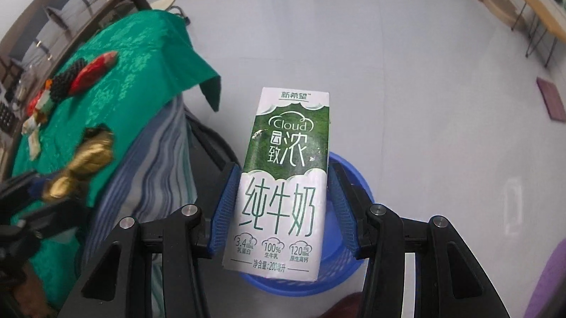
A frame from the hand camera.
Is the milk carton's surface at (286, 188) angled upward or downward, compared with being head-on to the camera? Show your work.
Normal (right, down, forward): [-0.03, -0.42, -0.91]
Result: Up
